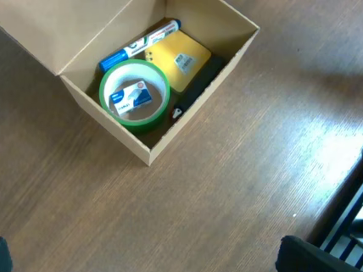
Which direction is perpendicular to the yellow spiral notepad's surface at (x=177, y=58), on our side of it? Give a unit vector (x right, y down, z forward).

[0.16, -0.24, -0.96]

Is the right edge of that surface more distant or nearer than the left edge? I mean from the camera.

more distant

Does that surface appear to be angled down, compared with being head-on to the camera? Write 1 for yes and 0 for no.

0

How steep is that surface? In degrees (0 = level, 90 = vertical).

3°

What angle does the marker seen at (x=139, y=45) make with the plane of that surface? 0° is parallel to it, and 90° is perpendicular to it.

12°

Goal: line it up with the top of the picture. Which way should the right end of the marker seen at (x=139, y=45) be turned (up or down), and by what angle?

turn it down by 29°

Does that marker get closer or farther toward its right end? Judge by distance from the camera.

farther

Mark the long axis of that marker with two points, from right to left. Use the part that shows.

(x=180, y=22) and (x=99, y=67)

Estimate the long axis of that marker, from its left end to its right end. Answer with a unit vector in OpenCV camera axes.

[0.71, -0.54, 0.46]

